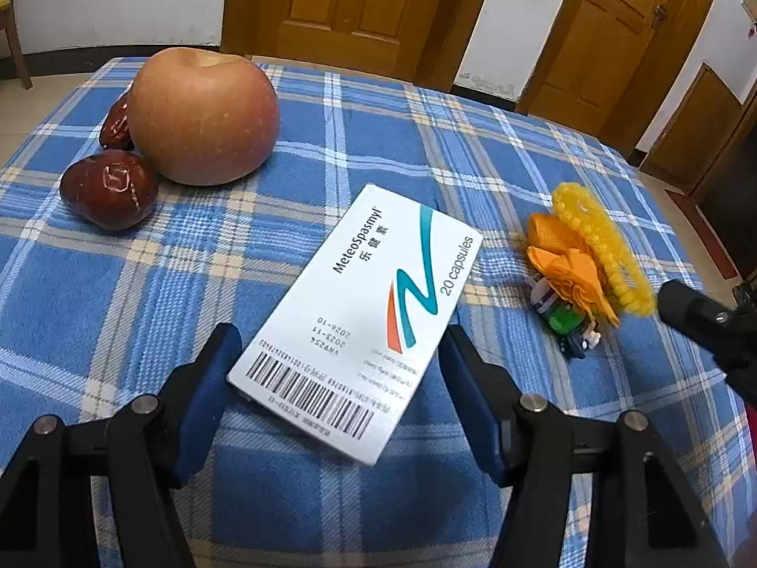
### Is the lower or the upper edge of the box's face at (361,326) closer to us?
lower

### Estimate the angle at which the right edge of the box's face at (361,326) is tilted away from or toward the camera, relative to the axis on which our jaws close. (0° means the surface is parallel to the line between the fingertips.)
away by 1°

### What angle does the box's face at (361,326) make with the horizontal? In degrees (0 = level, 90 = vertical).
11°

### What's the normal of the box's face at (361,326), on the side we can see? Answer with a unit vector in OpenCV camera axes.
x=0.12, y=-0.45, z=-0.89

